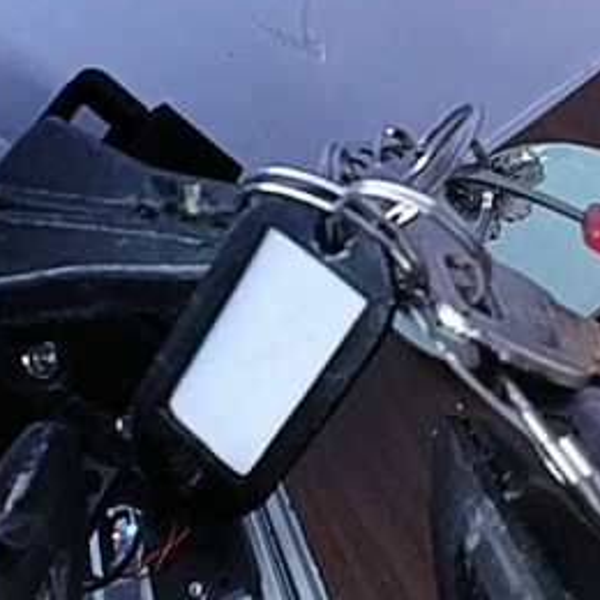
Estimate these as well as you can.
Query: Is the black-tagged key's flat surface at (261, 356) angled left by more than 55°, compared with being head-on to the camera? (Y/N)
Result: N
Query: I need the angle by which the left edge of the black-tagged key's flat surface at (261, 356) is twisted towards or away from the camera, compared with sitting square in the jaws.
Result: away by 37°
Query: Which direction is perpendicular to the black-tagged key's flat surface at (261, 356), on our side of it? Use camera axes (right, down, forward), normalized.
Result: x=-0.56, y=0.00, z=-0.83
